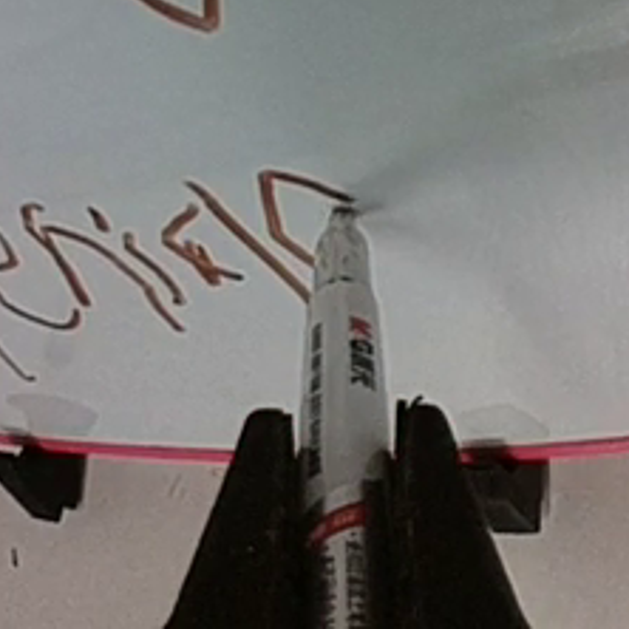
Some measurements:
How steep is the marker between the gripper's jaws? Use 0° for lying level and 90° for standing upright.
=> 45°.
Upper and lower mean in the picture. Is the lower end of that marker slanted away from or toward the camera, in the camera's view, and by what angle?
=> Toward the camera by 61°.
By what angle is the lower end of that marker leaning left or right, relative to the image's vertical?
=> 0°.
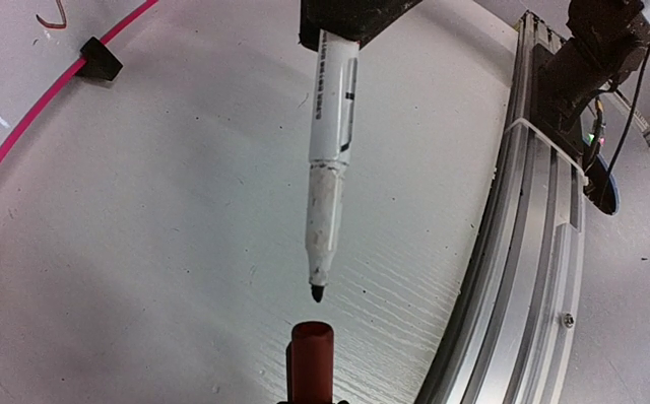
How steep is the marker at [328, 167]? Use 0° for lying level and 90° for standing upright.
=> 29°.
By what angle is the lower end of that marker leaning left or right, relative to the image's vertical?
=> Left by 5°.
